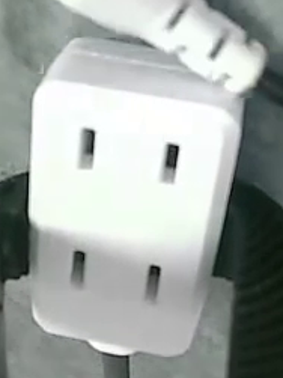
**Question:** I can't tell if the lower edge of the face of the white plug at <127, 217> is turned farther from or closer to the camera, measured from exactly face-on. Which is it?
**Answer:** farther

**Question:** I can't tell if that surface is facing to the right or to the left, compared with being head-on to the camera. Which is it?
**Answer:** left

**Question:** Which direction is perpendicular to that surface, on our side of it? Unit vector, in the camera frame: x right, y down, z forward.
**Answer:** x=-0.22, y=0.54, z=-0.81

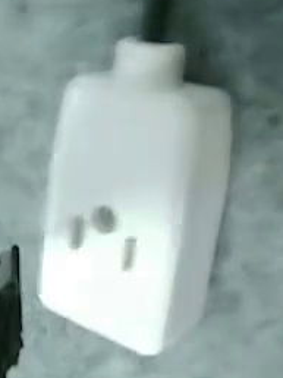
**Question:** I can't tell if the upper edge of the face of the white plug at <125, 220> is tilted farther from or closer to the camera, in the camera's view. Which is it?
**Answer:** closer

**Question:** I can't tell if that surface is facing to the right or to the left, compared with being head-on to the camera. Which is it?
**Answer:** left

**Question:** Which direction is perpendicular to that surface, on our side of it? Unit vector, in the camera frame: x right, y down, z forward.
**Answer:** x=-0.50, y=0.25, z=-0.83

